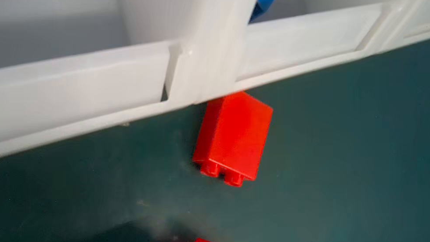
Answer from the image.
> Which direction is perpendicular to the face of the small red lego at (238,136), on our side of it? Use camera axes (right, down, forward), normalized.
x=0.54, y=-0.09, z=-0.84
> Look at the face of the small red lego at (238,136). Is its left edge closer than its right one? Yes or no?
yes
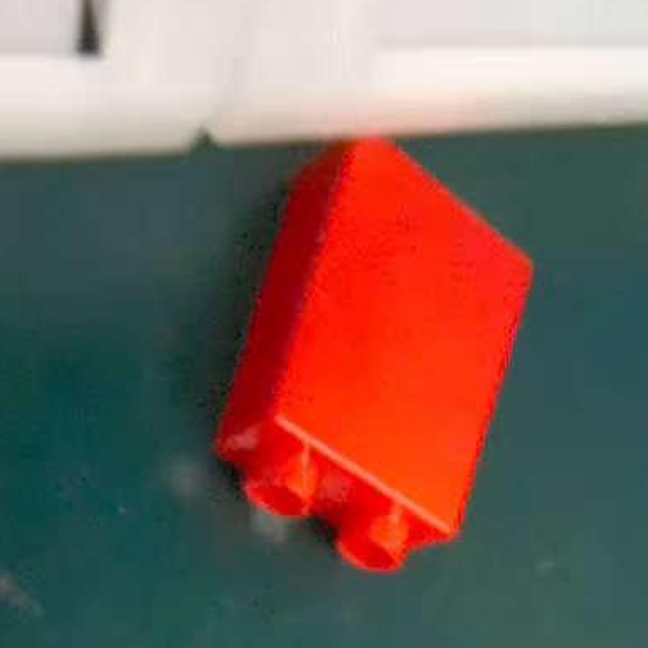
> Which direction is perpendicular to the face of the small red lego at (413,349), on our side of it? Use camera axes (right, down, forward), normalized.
x=0.55, y=-0.25, z=-0.80
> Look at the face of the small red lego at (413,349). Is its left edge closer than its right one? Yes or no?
yes
